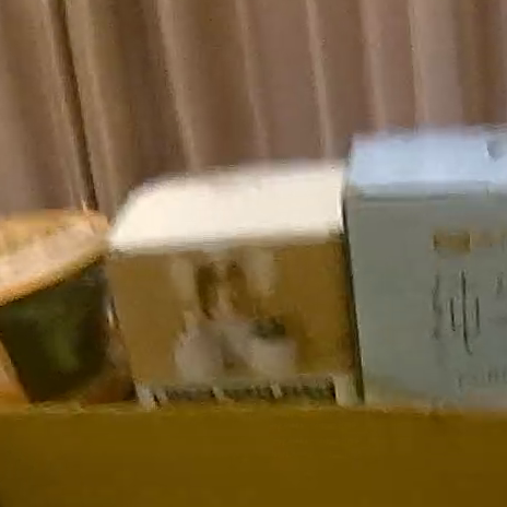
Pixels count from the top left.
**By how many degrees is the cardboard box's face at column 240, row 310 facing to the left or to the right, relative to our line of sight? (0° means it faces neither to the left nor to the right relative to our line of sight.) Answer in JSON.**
{"direction": "left", "degrees": 12}

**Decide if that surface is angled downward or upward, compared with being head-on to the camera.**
down

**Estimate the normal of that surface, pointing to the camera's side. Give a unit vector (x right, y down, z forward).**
[-0.17, 0.36, -0.92]

